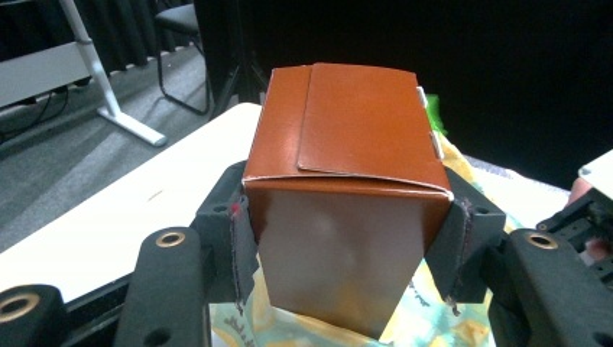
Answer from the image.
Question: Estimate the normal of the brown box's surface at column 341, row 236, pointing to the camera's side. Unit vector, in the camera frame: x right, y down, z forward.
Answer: x=-0.08, y=0.66, z=-0.75

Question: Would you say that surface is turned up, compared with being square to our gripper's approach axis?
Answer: no

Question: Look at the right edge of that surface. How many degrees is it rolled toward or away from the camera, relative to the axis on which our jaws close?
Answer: 4 degrees toward

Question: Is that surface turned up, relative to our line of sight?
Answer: no

